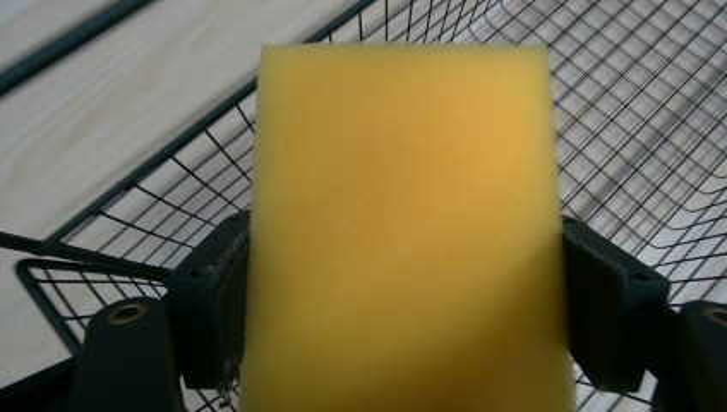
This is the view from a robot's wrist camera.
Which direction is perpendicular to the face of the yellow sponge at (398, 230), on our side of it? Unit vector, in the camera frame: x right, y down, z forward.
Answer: (0.00, -0.12, -0.99)
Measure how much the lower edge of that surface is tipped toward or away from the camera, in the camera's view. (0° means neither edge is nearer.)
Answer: toward the camera by 3 deg
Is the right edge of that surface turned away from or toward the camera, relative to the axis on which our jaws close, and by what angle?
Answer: 0 deg
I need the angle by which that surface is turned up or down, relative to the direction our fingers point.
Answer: up by 24 deg
